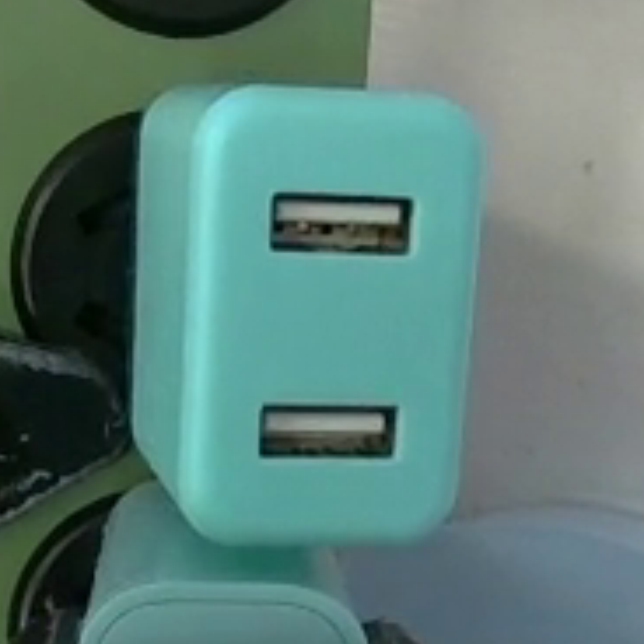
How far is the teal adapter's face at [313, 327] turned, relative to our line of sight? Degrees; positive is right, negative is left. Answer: 10
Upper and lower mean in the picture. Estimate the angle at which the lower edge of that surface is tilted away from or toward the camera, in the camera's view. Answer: Away from the camera by 4 deg.
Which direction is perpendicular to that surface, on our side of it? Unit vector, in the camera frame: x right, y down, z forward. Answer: [0.18, 0.06, -0.98]
